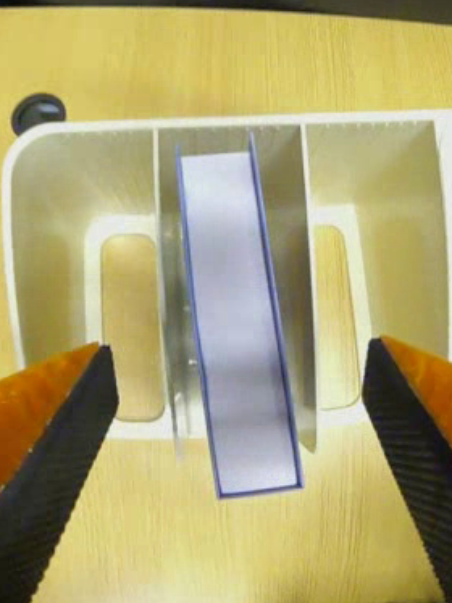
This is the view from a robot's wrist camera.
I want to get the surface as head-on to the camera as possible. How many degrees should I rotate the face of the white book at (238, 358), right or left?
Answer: turn it 5 deg left
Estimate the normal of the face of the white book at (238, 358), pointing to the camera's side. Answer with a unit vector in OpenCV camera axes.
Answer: x=0.07, y=-0.02, z=-1.00
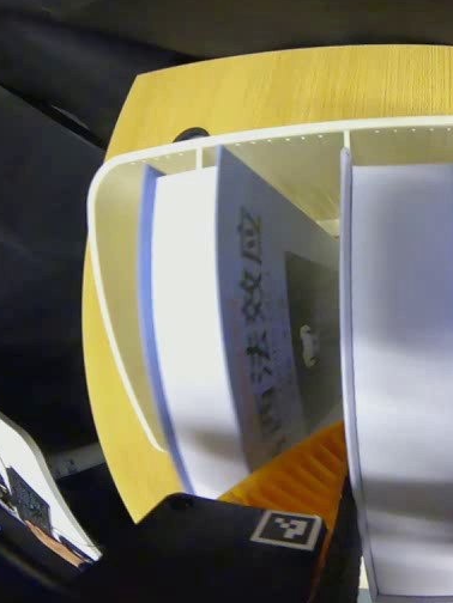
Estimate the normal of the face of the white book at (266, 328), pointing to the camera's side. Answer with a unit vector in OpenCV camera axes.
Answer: x=0.85, y=-0.05, z=-0.53
